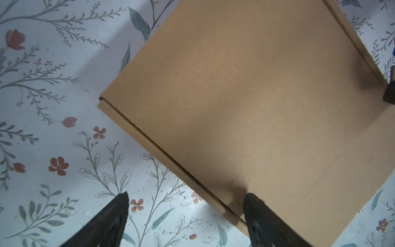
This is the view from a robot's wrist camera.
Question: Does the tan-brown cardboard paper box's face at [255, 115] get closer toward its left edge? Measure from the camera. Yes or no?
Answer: yes

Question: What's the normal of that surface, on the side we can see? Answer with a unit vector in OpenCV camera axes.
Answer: [0.20, 0.04, -0.98]

